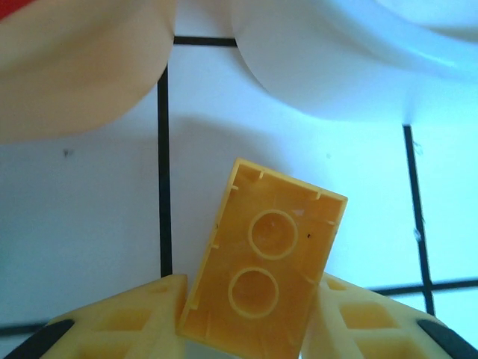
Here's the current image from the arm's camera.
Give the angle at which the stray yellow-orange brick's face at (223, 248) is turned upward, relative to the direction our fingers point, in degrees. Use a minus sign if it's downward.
31

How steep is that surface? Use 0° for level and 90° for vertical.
9°.

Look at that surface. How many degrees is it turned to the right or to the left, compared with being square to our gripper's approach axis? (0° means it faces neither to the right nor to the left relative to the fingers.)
To the right by 1°.

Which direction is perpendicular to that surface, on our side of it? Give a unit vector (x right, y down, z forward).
[0.01, -0.09, -1.00]

